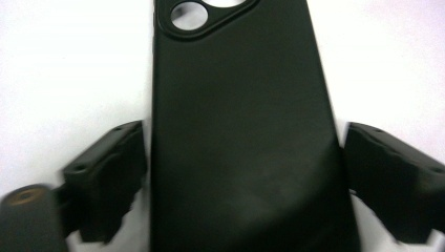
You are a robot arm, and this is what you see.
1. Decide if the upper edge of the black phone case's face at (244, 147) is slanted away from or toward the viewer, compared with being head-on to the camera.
Away from the viewer.
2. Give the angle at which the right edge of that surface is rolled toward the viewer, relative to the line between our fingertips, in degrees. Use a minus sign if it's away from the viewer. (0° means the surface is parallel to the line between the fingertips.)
-2
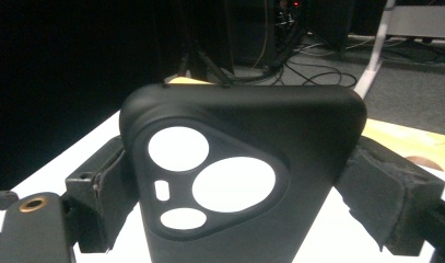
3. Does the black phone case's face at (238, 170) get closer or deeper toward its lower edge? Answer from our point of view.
Deeper.
